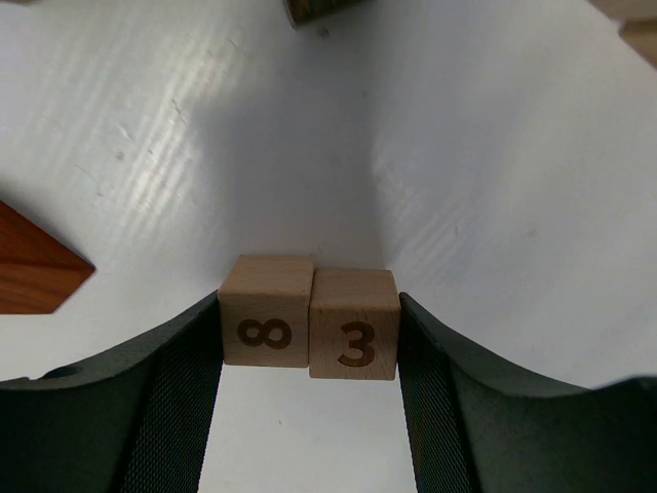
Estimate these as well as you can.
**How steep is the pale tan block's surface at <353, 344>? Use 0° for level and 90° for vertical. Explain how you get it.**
Normal (right, down, forward): (0.00, 0.32, -0.95)
Up: (0.10, 0.45, -0.89)
Result: 10 degrees

